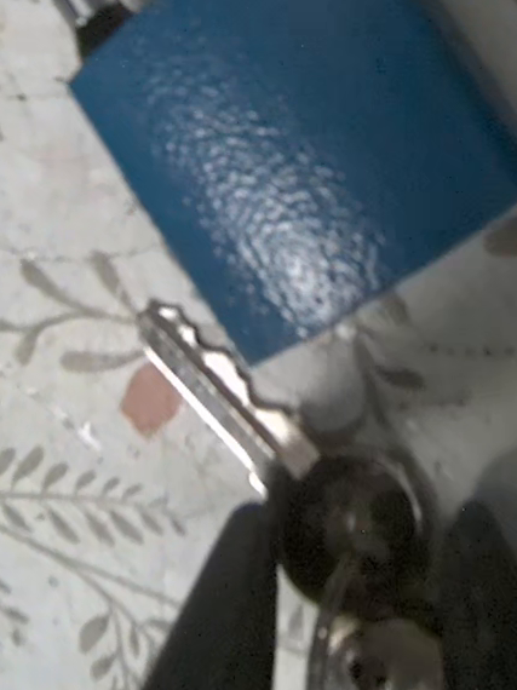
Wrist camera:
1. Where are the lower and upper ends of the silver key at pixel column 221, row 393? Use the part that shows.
column 300, row 479 and column 143, row 309
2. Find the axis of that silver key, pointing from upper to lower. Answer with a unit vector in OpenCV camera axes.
[0.72, 0.70, 0.04]
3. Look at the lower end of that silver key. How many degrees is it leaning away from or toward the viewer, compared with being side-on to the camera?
away from the viewer by 2°
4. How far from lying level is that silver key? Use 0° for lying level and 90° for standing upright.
0°
